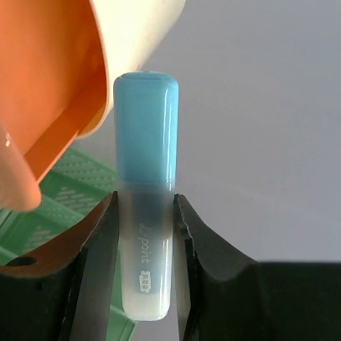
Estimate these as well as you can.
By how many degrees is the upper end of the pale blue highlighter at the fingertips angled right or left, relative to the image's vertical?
0 degrees
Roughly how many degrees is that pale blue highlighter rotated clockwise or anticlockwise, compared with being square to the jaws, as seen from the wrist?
Clockwise by 1 degree
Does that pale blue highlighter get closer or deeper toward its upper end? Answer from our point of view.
Closer
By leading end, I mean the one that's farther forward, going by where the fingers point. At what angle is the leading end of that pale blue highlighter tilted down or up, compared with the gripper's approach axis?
Up by 64 degrees
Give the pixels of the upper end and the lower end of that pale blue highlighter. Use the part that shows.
(145,72) and (145,320)
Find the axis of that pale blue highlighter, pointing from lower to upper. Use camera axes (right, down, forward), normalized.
(0.03, -0.90, -0.44)
